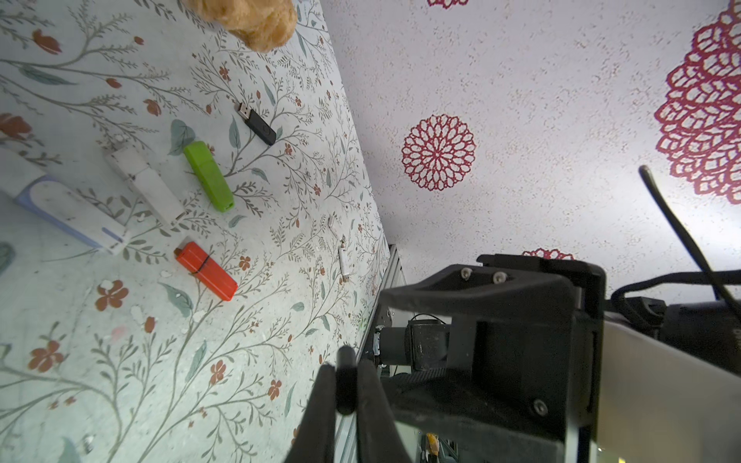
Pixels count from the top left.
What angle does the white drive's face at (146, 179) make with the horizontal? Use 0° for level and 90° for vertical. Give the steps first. Normal (right, down, forward): (0.88, -0.22, -0.41)
Up: (0.92, -0.16, -0.35)
Result: 6°
